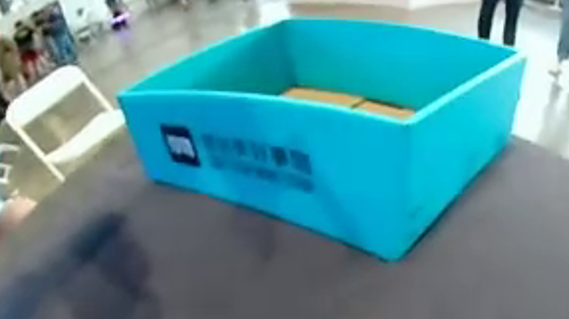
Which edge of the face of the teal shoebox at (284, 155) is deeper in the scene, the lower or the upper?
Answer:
lower
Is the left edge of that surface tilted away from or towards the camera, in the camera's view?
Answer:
away
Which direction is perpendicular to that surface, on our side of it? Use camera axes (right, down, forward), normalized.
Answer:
[-0.63, 0.48, -0.62]
